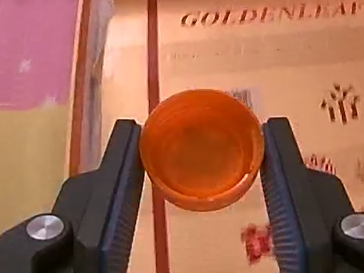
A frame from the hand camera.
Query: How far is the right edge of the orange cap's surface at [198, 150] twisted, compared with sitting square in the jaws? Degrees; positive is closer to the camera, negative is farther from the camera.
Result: -3
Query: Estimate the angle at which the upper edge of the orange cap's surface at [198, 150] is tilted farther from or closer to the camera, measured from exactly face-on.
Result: 6° farther from the camera.
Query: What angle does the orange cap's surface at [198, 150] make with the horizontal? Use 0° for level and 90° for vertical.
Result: 18°.
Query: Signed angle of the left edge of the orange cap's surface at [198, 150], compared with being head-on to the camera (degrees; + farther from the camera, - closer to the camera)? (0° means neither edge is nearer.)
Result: -4
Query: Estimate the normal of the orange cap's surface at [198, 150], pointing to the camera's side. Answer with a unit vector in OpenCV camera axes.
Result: (0.03, -0.14, -0.99)
